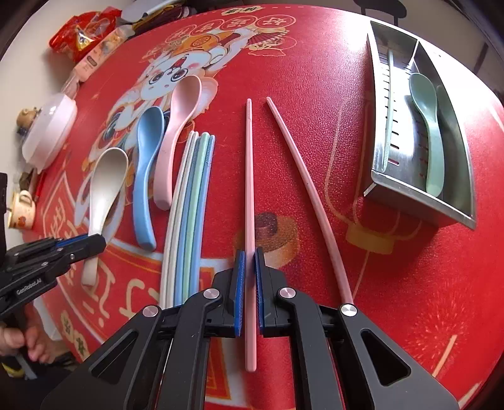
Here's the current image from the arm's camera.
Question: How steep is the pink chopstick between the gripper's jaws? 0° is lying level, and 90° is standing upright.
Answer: 3 degrees.

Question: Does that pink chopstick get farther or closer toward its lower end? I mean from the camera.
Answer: Closer.

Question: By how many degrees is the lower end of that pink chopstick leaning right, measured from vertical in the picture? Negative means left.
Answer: 0

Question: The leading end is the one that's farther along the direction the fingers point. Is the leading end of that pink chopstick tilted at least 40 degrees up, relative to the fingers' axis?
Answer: Yes.

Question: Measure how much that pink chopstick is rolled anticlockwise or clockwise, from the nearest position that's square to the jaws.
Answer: Anticlockwise by 1 degree.

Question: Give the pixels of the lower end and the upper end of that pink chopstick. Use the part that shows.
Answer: (250, 371) and (248, 98)

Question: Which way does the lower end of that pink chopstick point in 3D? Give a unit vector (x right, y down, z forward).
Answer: (0.01, 0.94, -0.34)

